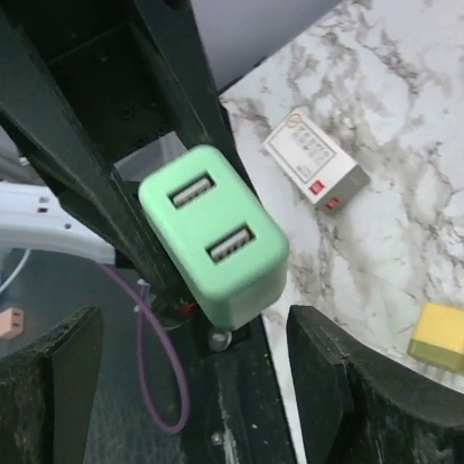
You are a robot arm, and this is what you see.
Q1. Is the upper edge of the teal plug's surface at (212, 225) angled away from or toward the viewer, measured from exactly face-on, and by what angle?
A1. away from the viewer by 23 deg

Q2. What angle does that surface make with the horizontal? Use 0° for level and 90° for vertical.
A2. 35 deg

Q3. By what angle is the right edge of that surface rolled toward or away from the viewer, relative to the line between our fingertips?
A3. toward the viewer by 4 deg

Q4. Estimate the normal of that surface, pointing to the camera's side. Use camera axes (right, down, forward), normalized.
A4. x=-0.03, y=-0.38, z=-0.92

